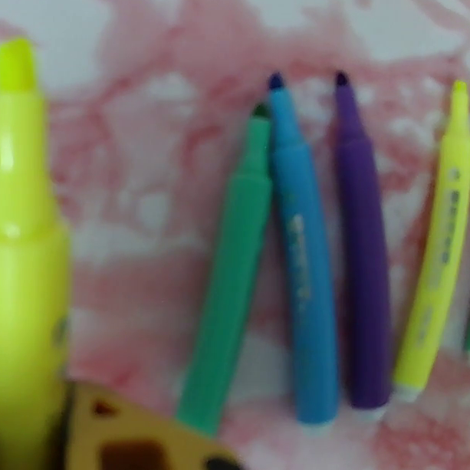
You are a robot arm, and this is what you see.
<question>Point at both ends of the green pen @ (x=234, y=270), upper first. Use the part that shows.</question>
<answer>(x=260, y=103) and (x=191, y=431)</answer>
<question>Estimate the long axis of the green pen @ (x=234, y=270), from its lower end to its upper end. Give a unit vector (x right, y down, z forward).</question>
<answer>[0.17, -0.98, 0.12]</answer>
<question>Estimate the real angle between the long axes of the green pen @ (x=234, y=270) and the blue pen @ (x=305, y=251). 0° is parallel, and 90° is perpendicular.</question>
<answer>20 deg</answer>
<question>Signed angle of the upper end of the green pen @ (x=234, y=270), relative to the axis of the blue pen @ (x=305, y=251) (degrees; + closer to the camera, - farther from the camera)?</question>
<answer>-5</answer>
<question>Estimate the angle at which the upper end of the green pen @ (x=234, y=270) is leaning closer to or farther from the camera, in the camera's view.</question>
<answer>Farther by 3 deg</answer>
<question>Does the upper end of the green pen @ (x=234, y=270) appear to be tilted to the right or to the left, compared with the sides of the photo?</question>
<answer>Right</answer>
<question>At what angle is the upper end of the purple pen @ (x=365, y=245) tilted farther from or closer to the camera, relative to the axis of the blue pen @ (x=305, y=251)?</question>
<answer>Farther by 2 deg</answer>
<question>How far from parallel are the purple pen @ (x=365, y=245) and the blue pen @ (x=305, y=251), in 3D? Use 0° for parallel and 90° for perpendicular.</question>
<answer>3 deg</answer>
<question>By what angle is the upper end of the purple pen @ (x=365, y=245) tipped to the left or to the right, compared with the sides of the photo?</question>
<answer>Left by 5 deg</answer>
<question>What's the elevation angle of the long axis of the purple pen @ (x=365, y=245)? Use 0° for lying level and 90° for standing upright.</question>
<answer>1 deg</answer>
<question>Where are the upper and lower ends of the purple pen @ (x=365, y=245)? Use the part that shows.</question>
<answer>(x=338, y=72) and (x=365, y=416)</answer>
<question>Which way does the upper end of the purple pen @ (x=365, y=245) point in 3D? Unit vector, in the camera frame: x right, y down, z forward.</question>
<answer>[-0.11, -0.99, 0.05]</answer>
